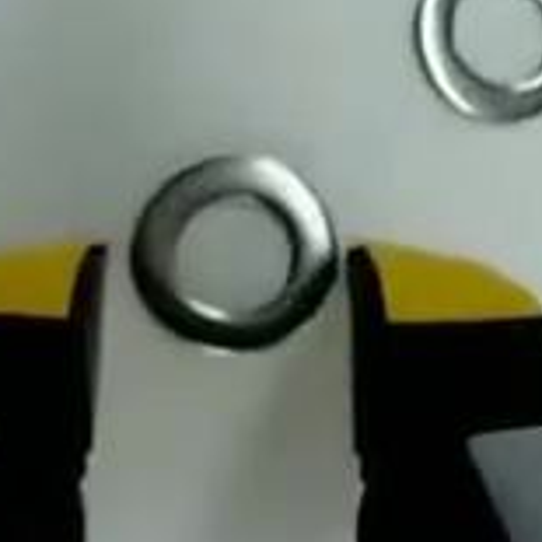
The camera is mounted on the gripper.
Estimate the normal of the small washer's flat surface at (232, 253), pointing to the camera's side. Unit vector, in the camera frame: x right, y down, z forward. [0.07, 0.08, -0.99]
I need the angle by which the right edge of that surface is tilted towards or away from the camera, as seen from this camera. 1° away
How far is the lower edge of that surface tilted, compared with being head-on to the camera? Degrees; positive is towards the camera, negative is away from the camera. -3
